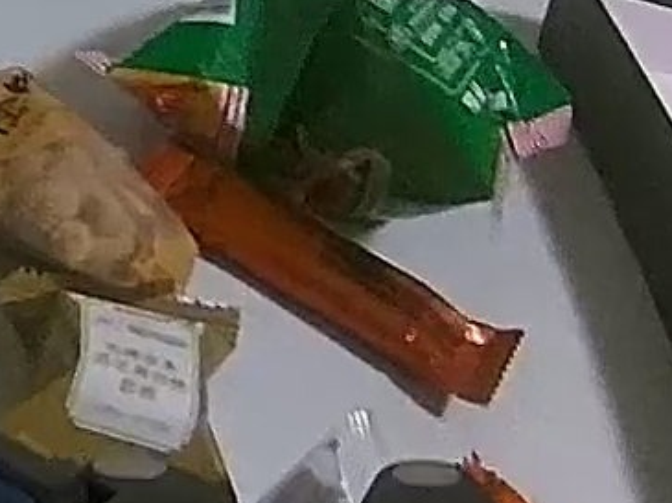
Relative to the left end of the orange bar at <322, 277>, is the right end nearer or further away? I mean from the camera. Nearer.
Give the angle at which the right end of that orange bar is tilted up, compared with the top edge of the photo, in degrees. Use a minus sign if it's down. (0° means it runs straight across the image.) -33
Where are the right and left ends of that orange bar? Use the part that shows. <496, 395> and <141, 162>
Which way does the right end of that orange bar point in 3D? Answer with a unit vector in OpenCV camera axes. [0.85, 0.51, -0.16]
